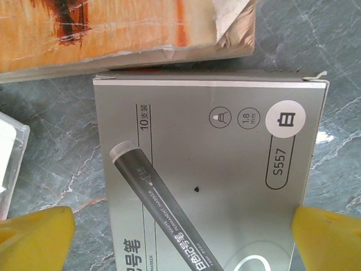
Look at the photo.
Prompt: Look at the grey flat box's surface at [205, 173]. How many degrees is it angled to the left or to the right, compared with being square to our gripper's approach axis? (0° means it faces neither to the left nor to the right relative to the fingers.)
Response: 4° to the left.

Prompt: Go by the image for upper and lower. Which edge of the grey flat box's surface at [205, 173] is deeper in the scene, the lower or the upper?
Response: The lower edge.

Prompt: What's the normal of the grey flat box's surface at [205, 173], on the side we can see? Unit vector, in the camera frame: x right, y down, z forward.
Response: (-0.09, 0.33, -0.94)

